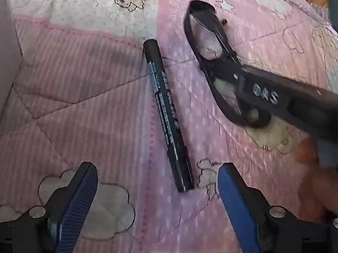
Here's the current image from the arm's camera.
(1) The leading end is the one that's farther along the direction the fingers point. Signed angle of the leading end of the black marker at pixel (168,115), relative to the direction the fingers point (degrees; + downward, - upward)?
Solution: -53
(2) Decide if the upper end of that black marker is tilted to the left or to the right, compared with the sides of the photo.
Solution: left
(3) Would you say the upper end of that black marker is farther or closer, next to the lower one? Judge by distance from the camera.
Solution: farther
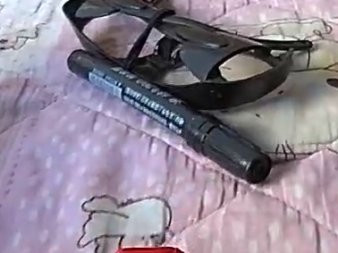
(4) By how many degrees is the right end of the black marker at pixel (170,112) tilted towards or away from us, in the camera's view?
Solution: towards by 47°
